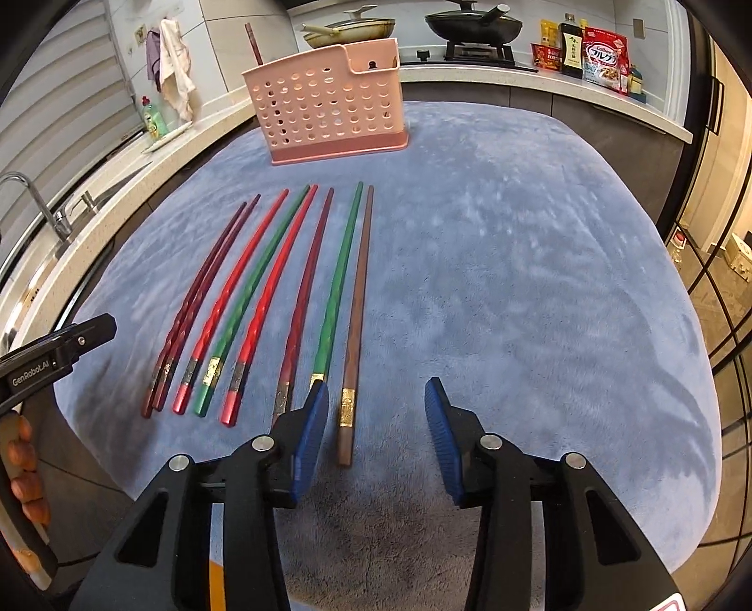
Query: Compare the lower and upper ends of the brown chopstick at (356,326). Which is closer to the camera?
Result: the lower end
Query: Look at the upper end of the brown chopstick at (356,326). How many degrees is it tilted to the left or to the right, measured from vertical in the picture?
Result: to the right by 6°
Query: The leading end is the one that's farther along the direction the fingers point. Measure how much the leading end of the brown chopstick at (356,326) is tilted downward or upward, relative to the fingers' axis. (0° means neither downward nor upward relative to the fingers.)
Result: upward by 40°
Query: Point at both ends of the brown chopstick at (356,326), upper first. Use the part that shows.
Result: (372,185) and (343,467)
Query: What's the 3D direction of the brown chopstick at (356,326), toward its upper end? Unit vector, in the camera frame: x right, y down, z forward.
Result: [0.05, -0.79, 0.61]
